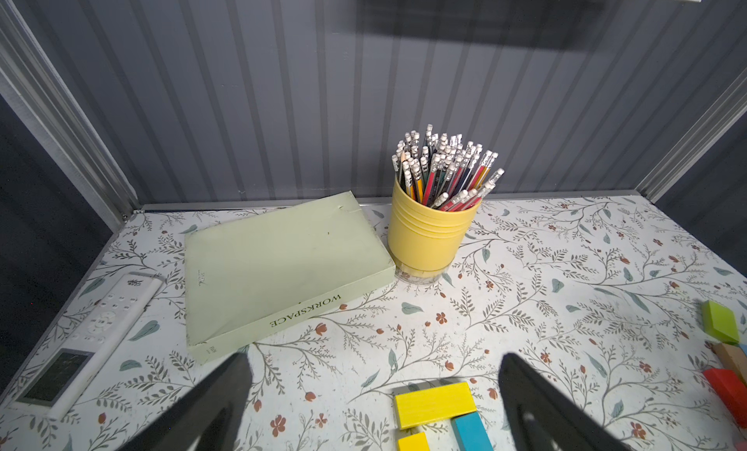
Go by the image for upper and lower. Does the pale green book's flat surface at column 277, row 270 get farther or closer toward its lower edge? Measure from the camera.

closer

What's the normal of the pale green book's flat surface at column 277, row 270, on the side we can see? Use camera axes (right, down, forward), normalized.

(0.10, -0.68, -0.73)

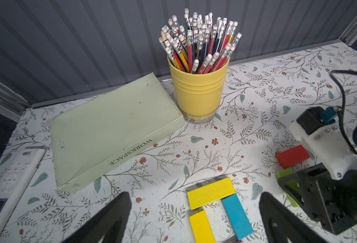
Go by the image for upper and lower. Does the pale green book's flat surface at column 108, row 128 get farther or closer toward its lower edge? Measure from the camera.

closer

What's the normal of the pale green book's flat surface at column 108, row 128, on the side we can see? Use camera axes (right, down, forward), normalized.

(-0.11, -0.52, -0.85)

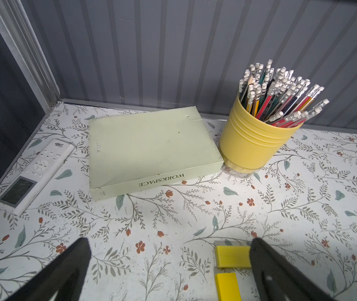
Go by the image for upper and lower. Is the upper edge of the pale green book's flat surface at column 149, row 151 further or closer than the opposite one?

further

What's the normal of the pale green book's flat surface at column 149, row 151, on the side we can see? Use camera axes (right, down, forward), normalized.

(0.15, -0.60, -0.79)

